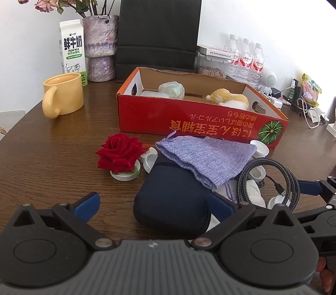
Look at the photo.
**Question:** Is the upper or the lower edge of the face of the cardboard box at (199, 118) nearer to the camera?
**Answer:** The upper edge

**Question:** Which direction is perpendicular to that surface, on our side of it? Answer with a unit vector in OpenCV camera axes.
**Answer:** x=0.01, y=0.66, z=-0.75

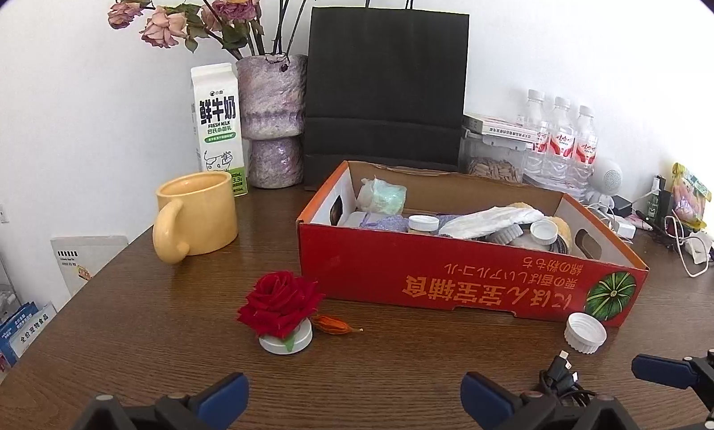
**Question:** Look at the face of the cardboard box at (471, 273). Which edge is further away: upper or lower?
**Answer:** The lower edge

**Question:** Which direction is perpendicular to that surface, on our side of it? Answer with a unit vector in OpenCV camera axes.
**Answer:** x=-0.13, y=0.41, z=-0.90

